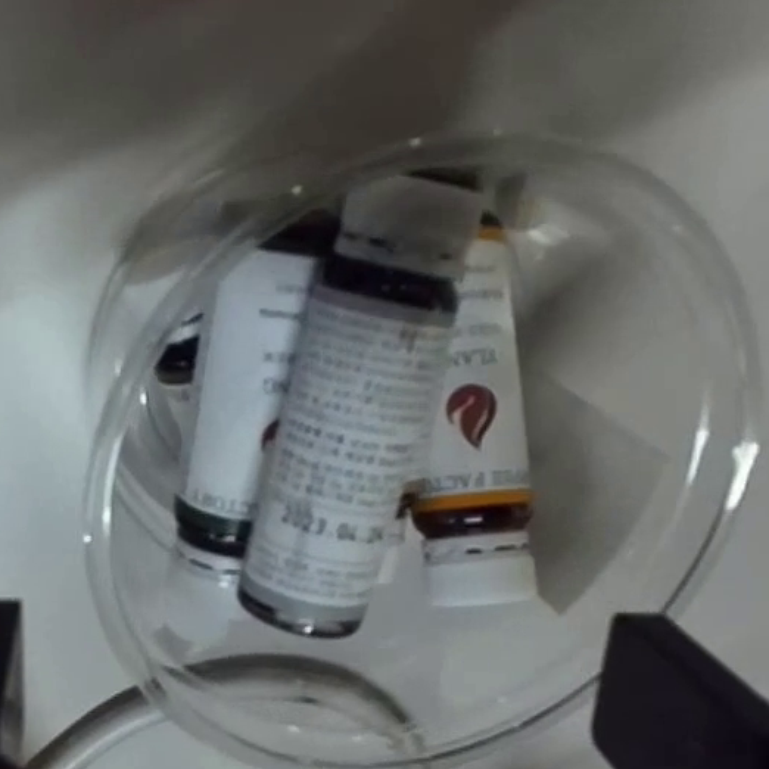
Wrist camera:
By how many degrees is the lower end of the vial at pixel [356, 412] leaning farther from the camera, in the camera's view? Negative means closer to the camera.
6
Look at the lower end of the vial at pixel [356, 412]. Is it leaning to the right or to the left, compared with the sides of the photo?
Left.
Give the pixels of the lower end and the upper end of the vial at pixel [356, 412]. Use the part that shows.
[297, 634] and [419, 176]
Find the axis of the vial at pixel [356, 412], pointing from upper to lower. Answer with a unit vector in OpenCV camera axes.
(-0.24, 0.97, 0.08)
